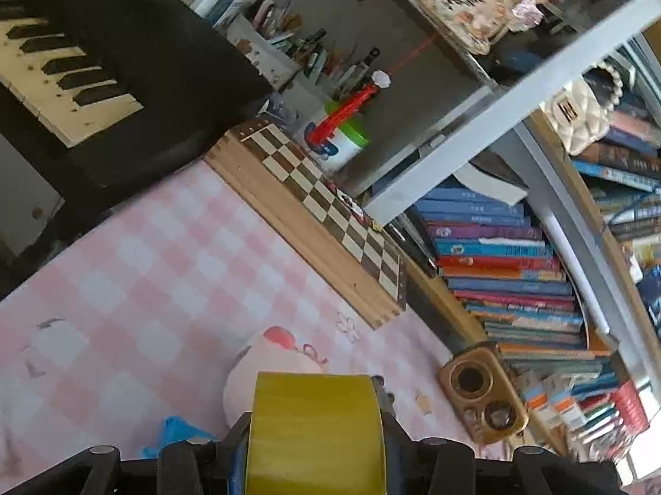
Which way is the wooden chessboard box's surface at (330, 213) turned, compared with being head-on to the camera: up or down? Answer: Up
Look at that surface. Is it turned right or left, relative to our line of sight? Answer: Right
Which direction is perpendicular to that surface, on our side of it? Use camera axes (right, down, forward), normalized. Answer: (0.71, -0.58, -0.40)
